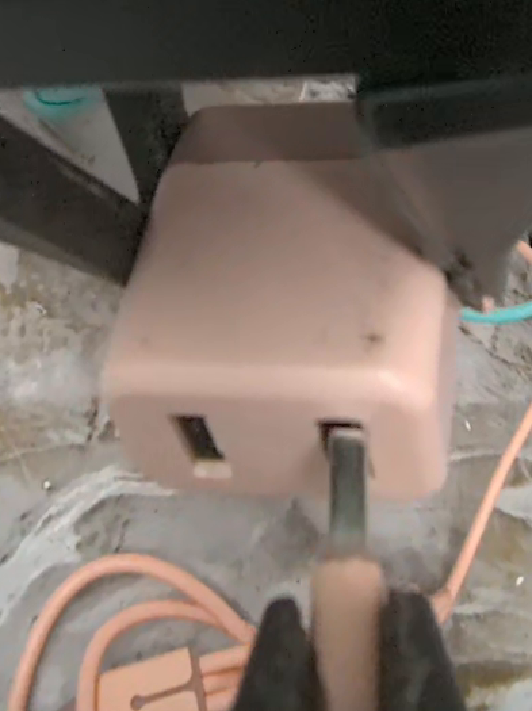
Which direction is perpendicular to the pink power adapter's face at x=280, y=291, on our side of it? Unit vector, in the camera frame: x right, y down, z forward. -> (-0.23, -0.49, -0.84)
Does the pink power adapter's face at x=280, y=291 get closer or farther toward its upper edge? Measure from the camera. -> farther
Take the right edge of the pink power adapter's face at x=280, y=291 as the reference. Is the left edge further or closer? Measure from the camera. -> further
